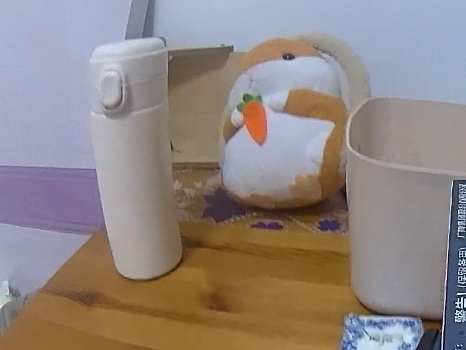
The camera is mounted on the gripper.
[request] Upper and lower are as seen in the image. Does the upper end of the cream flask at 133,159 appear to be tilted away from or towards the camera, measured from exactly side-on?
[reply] towards
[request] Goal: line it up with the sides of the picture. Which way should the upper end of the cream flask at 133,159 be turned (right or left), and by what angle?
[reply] turn it right by 2°
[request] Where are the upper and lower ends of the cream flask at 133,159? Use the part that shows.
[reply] 136,37 and 145,280
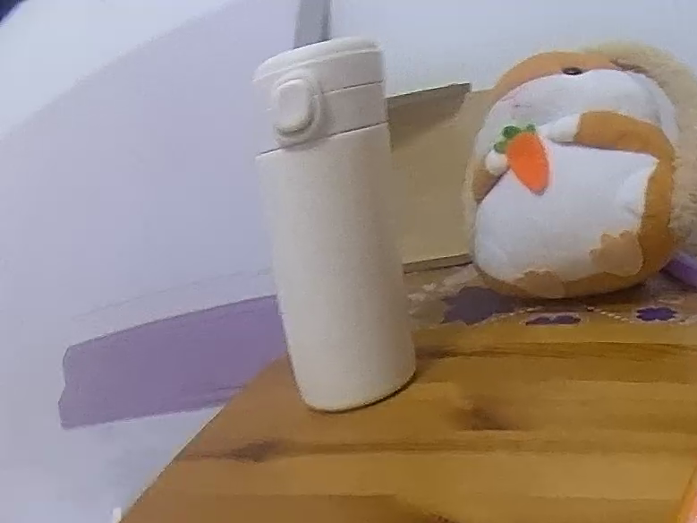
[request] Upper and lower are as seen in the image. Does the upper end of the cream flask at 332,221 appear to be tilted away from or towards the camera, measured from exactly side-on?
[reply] towards
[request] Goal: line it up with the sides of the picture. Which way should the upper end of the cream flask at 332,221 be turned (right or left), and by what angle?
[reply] turn it right by 7°
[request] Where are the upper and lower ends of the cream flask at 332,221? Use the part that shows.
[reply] 318,38 and 365,406
